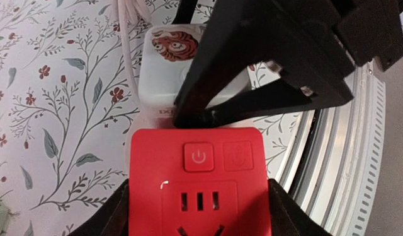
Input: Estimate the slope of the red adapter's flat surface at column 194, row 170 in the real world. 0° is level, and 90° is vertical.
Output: 6 deg
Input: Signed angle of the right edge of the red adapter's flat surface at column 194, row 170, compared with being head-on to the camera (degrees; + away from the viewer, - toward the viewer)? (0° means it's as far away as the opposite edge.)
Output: 3
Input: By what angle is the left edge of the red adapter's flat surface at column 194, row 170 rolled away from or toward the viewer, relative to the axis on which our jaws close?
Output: Toward by 4 deg
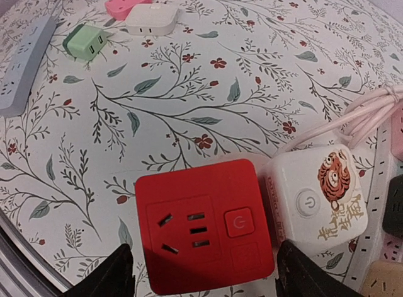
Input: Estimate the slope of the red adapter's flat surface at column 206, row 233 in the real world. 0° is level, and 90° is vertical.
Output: 2 deg
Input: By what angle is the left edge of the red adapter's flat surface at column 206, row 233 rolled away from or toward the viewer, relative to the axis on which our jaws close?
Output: 0 deg
